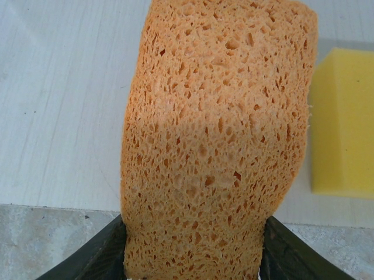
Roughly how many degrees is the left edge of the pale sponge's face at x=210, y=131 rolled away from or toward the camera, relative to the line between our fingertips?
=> away by 1 degree
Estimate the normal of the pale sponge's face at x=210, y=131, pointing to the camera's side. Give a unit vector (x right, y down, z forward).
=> x=-0.04, y=0.01, z=-1.00
